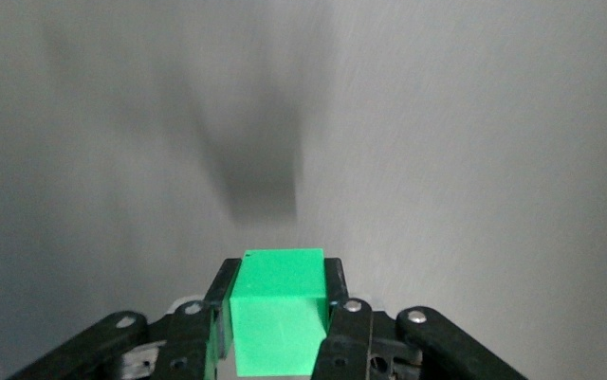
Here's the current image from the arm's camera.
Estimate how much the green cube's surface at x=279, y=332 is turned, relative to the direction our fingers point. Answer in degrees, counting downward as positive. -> 5
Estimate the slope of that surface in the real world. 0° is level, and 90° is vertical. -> 6 degrees
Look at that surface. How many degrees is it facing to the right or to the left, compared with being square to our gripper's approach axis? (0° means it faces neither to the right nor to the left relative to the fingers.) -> 0 degrees
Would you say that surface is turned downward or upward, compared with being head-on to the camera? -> downward
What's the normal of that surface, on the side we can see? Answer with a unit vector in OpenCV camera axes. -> [0.00, 0.26, -0.97]
